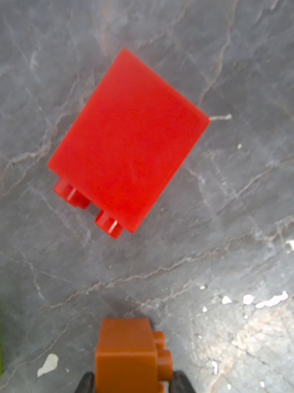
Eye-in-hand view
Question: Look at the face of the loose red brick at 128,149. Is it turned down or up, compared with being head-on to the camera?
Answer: up

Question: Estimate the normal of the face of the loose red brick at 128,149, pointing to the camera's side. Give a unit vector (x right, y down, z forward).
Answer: x=0.06, y=-0.08, z=-0.99

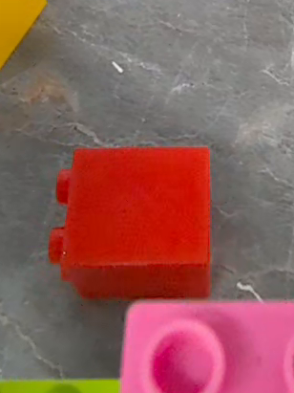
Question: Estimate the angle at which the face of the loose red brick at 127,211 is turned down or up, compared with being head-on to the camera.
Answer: up by 21 deg

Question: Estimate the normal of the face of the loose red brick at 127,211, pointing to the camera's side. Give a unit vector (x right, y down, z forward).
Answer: x=-0.11, y=-0.37, z=-0.92

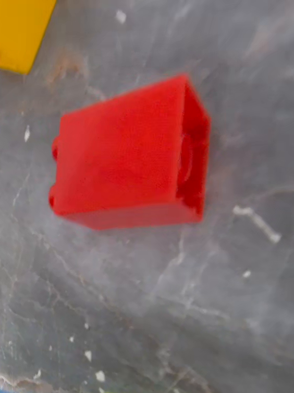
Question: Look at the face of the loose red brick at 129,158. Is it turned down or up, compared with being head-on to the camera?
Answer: up

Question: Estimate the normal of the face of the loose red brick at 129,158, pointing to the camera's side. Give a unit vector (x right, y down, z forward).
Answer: x=-0.33, y=-0.24, z=-0.91

